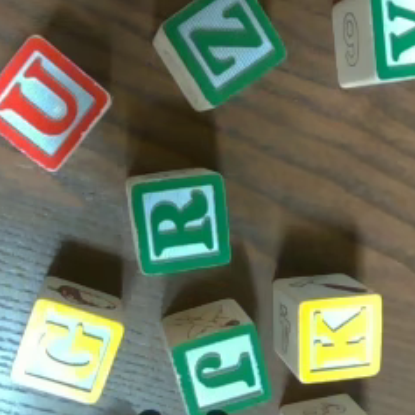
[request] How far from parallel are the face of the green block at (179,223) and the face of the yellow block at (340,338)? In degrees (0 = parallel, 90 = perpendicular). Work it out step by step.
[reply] Normal (right, down, forward): (0.17, 0.12, -0.98)
Other normal: (0.19, 0.15, -0.97)
Result: 2 degrees
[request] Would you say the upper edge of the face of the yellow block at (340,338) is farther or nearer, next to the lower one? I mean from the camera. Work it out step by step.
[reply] Normal (right, down, forward): (0.19, 0.15, -0.97)
Result: nearer
